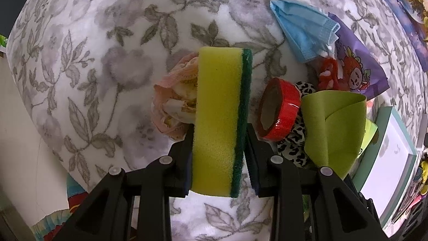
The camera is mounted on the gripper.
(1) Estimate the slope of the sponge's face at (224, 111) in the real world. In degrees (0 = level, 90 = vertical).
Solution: 12 degrees
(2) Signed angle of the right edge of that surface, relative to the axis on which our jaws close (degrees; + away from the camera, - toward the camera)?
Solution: -7
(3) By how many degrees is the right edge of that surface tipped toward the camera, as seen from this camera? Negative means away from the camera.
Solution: 4
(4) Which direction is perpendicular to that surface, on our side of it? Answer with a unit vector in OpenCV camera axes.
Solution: x=-0.13, y=0.15, z=-0.98
